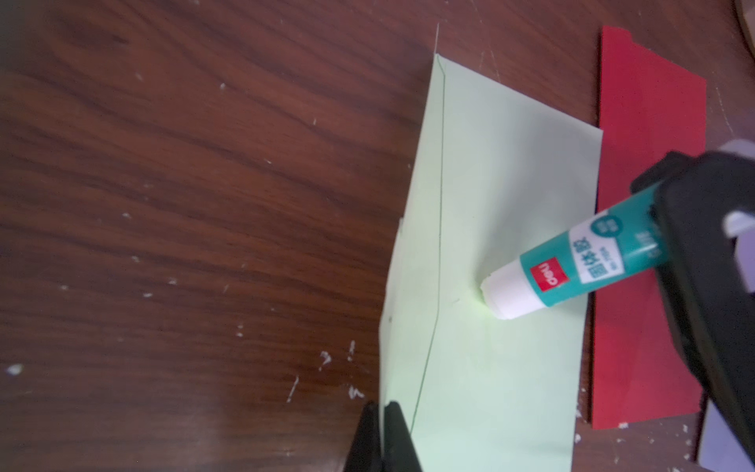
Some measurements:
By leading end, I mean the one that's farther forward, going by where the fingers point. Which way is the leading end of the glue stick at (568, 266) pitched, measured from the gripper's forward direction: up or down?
Down
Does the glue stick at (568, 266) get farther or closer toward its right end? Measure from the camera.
Closer
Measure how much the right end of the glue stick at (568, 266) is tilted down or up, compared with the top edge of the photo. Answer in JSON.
{"direction": "up", "degrees": 25}
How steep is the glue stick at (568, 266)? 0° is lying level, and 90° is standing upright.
58 degrees
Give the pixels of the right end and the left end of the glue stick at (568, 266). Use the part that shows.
(682, 213) and (486, 304)
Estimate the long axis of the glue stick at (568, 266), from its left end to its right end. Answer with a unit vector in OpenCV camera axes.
x=0.50, y=-0.52, z=-0.69
